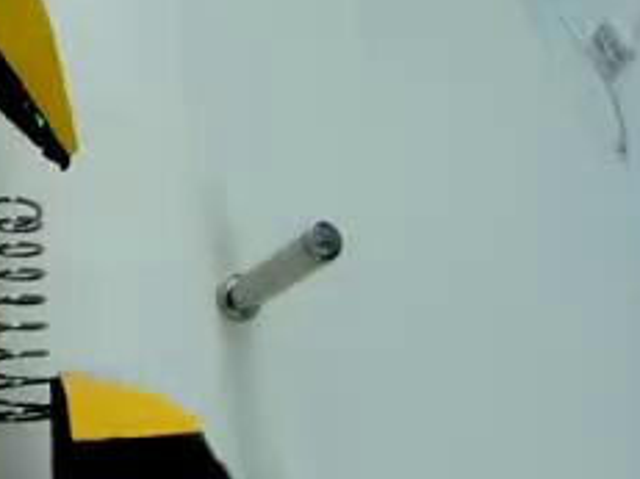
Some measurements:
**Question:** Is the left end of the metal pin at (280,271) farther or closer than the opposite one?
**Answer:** farther

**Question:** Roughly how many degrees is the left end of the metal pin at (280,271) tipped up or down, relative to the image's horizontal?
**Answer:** 34 degrees down

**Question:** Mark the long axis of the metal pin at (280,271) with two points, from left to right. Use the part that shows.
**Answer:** (221,310) and (338,230)

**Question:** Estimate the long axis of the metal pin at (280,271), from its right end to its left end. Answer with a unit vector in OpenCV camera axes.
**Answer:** [-0.52, 0.36, 0.78]

